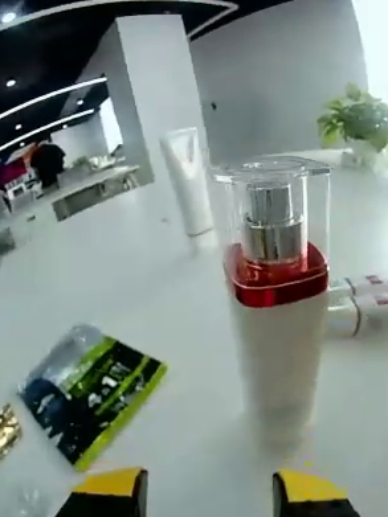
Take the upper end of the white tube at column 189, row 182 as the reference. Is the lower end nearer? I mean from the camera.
no
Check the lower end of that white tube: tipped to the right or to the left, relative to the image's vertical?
to the right
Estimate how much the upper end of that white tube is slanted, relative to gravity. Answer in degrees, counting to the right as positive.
-2
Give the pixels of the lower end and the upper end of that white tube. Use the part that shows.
column 202, row 234 and column 175, row 130
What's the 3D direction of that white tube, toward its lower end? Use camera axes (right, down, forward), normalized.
(0.24, 0.88, 0.41)
